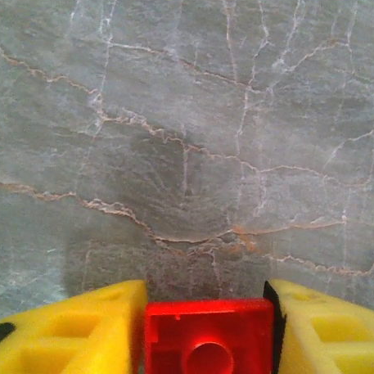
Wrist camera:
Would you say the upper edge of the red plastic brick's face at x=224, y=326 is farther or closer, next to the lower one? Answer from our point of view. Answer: closer
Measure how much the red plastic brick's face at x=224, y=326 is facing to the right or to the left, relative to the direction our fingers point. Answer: 7 deg right
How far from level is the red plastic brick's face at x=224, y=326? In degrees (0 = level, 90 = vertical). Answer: 3 deg
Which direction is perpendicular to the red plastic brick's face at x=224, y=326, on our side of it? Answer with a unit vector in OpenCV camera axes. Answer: (0.06, 0.10, -0.99)
